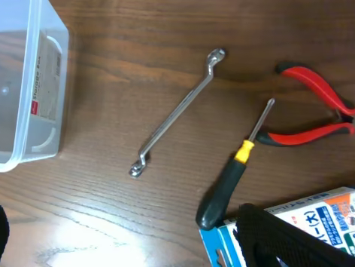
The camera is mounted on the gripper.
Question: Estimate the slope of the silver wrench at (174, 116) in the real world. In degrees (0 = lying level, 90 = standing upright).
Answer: 0°.

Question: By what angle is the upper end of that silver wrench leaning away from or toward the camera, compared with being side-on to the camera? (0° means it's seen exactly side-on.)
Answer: Away by 8°.

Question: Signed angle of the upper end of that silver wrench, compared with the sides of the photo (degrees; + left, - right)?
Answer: -40

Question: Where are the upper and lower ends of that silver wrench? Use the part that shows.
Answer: (227, 52) and (126, 172)

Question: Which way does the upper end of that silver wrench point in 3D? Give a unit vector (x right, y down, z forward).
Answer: [0.63, -0.77, 0.08]

